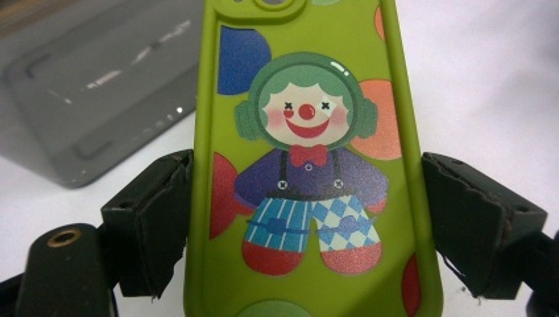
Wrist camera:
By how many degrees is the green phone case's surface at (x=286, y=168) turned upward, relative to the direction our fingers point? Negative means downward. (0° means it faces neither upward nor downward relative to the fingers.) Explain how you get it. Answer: Normal (right, down, forward): (0.01, -0.28, -0.96)
Fingers: (0.00, -0.30, 0.95)
Result: 34
